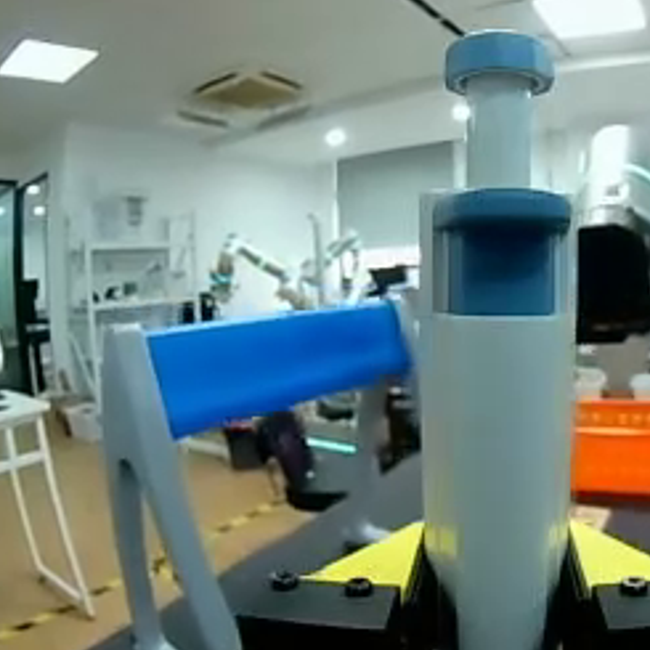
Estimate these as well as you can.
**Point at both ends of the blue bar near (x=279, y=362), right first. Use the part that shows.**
(x=405, y=336) and (x=155, y=387)

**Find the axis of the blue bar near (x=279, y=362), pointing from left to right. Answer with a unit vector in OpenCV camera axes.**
[0.70, -0.10, 0.71]

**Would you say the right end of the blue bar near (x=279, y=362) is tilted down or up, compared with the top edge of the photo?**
Up.

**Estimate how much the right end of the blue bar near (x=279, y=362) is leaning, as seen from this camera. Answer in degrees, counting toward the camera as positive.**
-43

